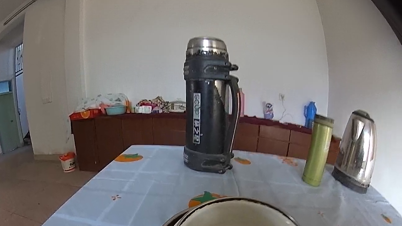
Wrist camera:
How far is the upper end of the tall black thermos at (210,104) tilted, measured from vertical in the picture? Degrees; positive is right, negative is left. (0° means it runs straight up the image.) -1
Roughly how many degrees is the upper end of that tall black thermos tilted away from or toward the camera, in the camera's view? 2 degrees toward
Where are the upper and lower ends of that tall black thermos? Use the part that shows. (206,37) and (209,172)
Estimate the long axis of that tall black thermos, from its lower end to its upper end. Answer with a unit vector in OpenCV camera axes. x=0.00, y=-1.00, z=-0.08
